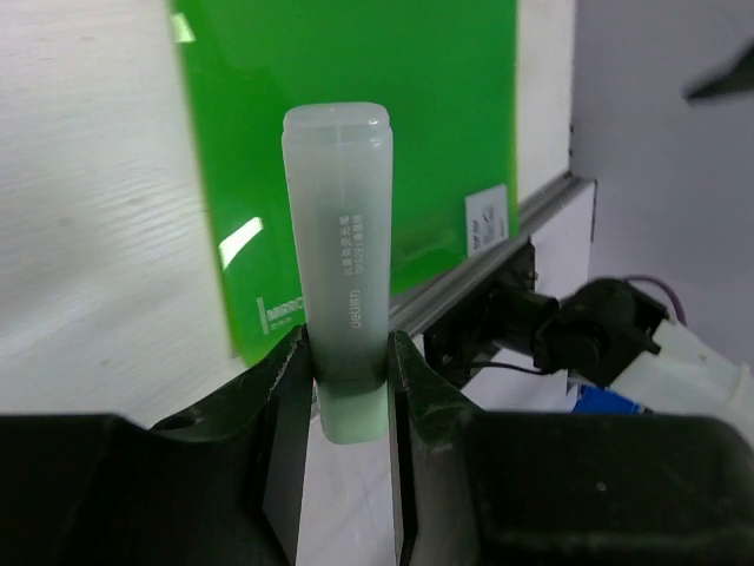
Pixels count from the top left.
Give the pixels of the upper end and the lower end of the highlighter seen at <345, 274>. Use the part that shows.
<336, 102> and <354, 443>
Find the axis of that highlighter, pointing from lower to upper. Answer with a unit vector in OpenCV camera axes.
(0.00, -0.78, -0.62)
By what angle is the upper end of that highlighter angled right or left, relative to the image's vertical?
Left by 3°
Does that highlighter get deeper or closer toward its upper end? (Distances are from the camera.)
Closer
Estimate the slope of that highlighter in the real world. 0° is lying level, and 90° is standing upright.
13°
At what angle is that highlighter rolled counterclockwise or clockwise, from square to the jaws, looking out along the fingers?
0°
